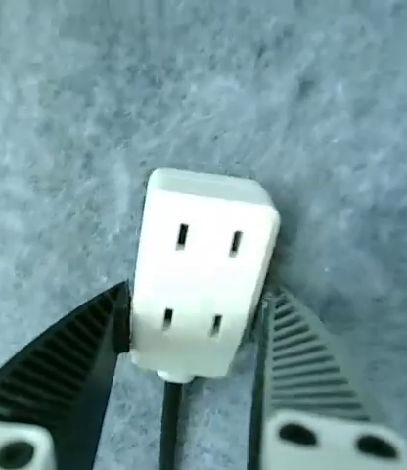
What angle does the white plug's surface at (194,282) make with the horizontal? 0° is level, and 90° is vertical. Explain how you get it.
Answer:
Normal (right, down, forward): (0.07, 0.44, -0.89)
Up: (0.01, 0.39, -0.92)
Result: 5 deg.
